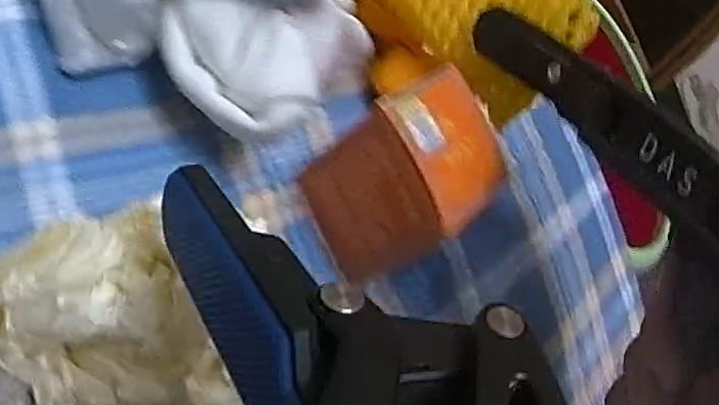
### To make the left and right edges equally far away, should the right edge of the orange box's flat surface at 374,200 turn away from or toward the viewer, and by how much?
turn it 40 degrees away from the viewer

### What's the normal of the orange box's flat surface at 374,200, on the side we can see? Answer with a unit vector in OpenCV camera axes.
[-0.63, 0.31, -0.71]

